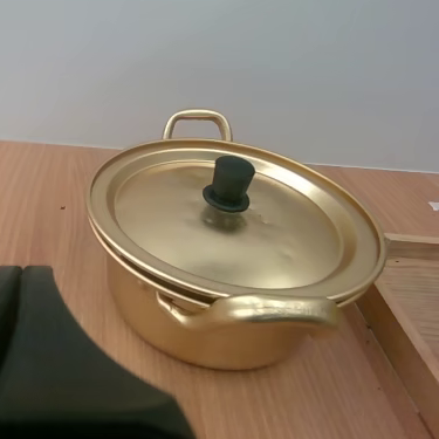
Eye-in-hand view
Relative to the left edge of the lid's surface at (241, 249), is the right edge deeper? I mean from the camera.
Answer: Yes
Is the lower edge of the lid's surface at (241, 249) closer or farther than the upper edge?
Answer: Closer
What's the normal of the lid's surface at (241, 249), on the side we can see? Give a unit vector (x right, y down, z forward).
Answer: (0.18, -0.82, -0.54)
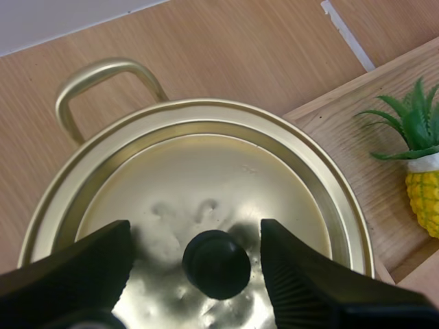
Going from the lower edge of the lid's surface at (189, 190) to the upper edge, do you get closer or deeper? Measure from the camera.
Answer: Deeper
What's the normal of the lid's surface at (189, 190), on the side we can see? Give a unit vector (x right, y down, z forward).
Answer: (0.14, -0.28, -0.95)
